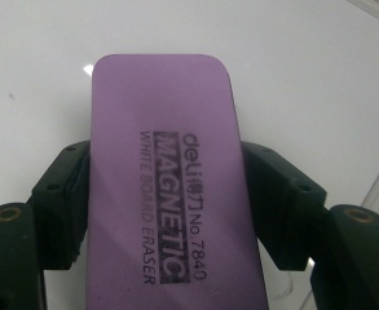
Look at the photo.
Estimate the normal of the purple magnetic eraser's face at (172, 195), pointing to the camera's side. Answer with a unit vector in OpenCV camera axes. (0.17, -0.30, -0.94)
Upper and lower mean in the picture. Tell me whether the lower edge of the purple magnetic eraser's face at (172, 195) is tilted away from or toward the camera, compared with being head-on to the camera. toward
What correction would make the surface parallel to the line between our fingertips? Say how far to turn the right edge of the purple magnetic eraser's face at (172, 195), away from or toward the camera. turn it toward the camera by 1°
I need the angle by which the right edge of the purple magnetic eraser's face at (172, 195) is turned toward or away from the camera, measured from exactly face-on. away by 7°
